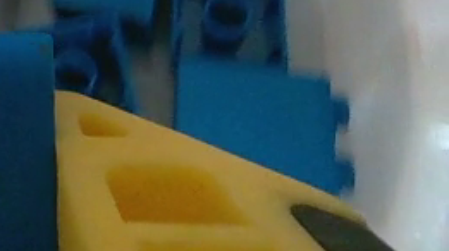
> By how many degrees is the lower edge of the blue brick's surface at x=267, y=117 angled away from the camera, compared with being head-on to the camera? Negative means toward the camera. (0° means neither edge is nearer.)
-11
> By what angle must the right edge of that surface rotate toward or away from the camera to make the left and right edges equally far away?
Turn it 10° toward the camera
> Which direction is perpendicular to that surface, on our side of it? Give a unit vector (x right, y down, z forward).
(0.12, -0.17, -0.98)
